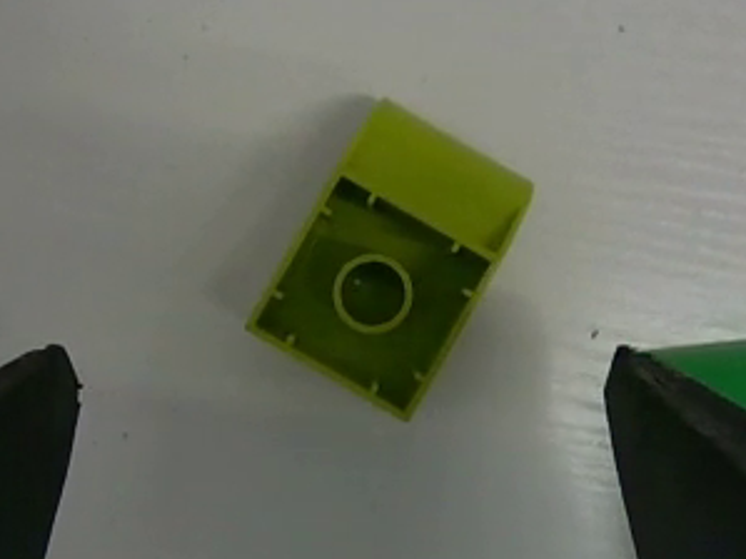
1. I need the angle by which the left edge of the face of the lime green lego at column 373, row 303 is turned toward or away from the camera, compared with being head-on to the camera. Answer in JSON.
{"direction": "away", "degrees": 1}
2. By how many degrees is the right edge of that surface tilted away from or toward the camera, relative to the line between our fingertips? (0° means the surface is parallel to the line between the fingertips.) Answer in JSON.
{"direction": "none", "degrees": 0}
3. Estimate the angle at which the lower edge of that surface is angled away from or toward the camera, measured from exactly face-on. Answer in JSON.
{"direction": "toward", "degrees": 2}
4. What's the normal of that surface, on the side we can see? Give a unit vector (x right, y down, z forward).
[-0.01, -0.07, -1.00]
